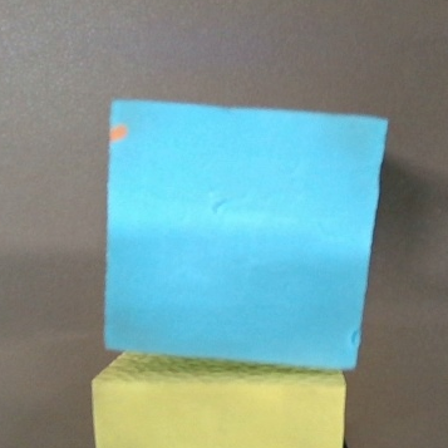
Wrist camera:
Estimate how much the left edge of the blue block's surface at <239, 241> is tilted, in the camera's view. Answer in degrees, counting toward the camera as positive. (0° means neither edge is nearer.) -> -4
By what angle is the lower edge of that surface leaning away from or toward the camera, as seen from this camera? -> 7° away from the camera
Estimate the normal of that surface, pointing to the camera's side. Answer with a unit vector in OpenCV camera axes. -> x=-0.10, y=0.09, z=-0.99
